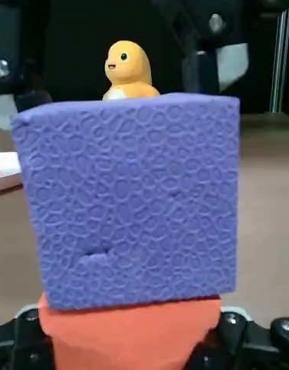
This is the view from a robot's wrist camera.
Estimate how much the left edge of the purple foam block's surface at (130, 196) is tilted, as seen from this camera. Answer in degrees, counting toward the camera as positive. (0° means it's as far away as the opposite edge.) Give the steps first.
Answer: Normal (right, down, forward): x=0.08, y=0.29, z=-0.95
Result: 2
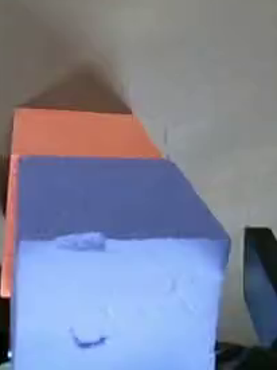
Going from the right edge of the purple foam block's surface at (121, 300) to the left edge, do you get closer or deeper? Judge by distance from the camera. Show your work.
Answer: Normal (right, down, forward): x=0.20, y=0.38, z=-0.90
Result: closer
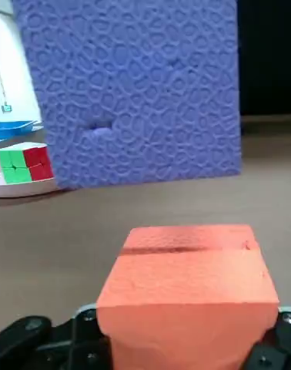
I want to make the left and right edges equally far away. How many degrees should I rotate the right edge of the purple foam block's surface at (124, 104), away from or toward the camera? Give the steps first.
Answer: Normal (right, down, forward): x=-0.18, y=0.12, z=-0.98
Result: turn it 14 degrees away from the camera
